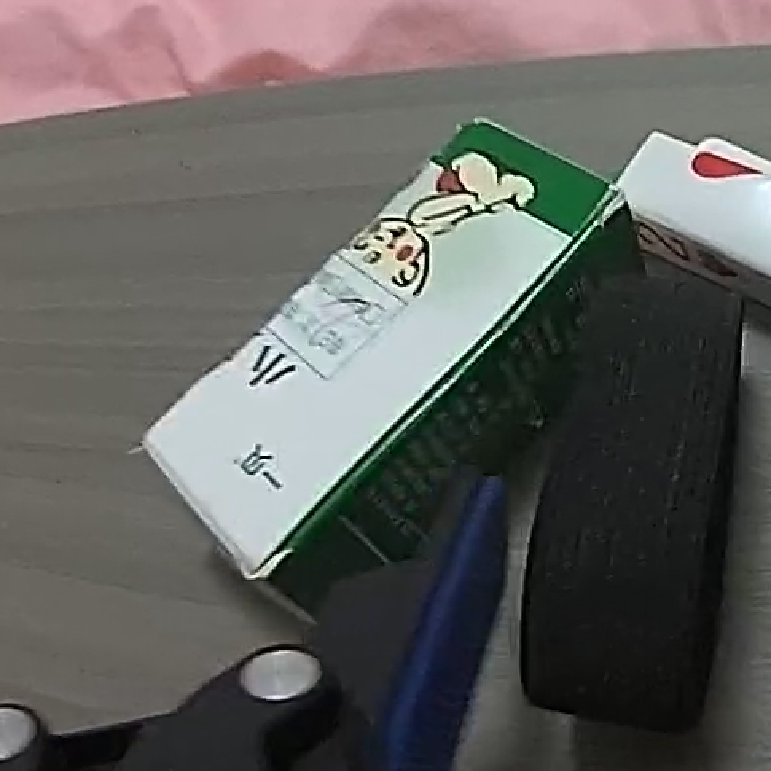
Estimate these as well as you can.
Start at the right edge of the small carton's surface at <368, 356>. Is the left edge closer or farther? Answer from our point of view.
Farther.
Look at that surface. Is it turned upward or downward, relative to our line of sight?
Up.
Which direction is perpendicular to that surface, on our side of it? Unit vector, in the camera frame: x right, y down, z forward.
[-0.40, -0.54, -0.74]
